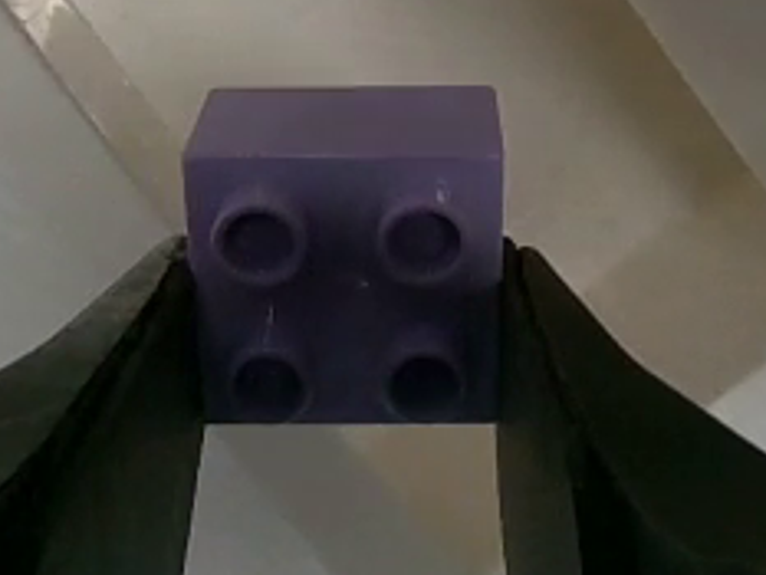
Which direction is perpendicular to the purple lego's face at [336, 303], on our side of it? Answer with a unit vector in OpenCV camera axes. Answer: (-0.02, 0.47, -0.88)
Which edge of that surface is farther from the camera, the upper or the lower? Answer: Lower
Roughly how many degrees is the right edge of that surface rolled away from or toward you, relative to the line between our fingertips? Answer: 0°
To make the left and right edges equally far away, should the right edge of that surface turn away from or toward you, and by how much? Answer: Turn it 3° away from me
